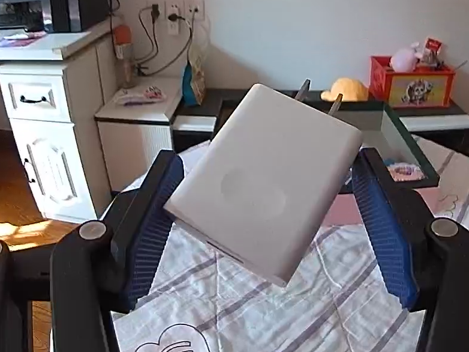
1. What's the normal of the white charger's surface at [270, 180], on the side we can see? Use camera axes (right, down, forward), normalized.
(-0.07, -0.37, -0.93)
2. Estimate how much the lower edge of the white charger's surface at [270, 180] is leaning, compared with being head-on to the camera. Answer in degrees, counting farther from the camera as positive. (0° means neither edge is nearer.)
-21
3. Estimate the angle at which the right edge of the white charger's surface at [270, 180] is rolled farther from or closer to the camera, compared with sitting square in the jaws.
1° closer to the camera
